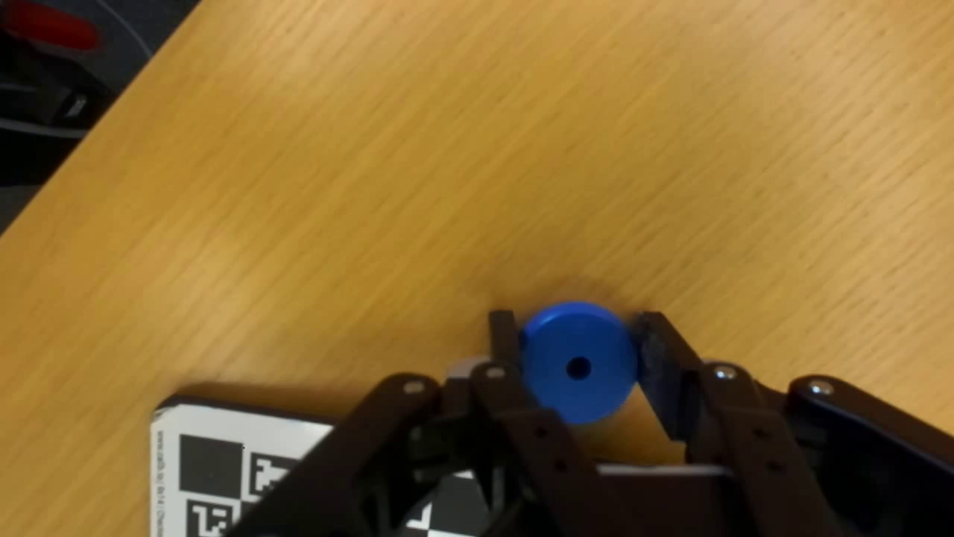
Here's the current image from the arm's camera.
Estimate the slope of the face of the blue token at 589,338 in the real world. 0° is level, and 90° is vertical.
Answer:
1 degree
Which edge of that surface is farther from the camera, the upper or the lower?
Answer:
the lower edge
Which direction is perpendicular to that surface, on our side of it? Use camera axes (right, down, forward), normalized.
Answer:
(0.01, 0.21, -0.98)
